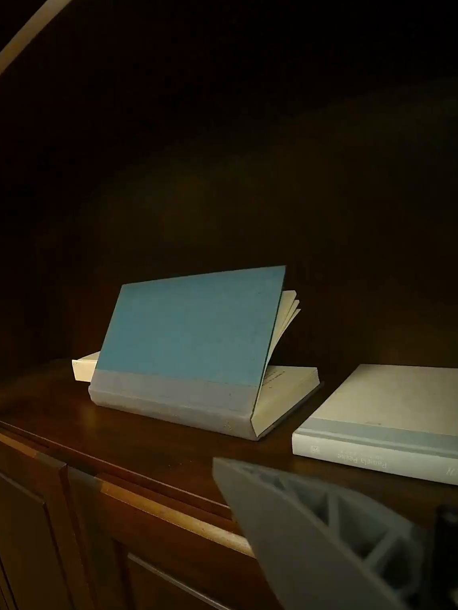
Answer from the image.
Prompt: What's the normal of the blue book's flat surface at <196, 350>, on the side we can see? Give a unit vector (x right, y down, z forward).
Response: [-0.49, -0.45, -0.74]

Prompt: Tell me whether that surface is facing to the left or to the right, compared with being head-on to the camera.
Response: To the left.

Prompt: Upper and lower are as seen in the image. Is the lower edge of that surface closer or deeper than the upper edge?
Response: Closer.

